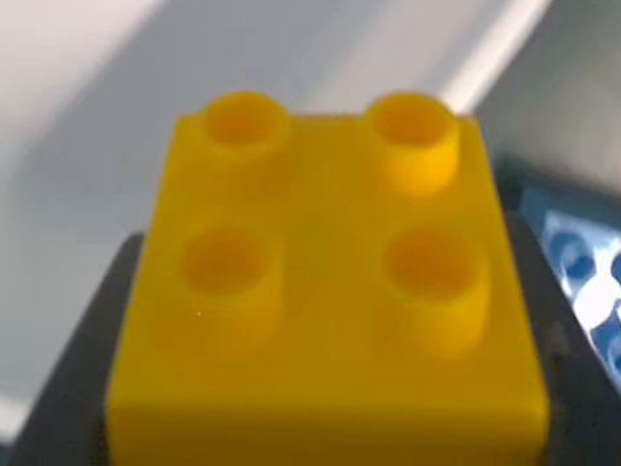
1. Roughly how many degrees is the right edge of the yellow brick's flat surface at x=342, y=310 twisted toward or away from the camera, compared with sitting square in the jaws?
0 degrees
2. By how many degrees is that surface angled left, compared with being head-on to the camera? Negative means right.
-1
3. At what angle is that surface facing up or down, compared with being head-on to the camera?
up by 39 degrees
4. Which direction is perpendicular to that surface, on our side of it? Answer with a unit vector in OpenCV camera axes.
(0.00, -0.68, -0.74)
